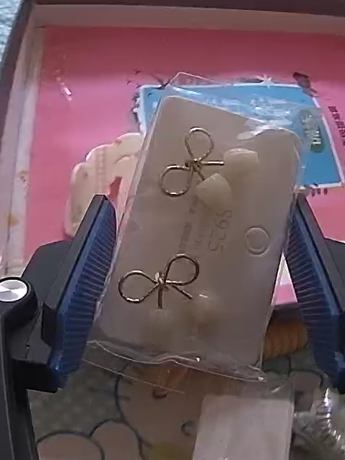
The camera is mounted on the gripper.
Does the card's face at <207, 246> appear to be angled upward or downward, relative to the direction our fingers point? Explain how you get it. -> Normal (right, down, forward): (0.08, -0.18, -0.98)
Fingers: (0.04, -0.53, 0.85)
Result: Up
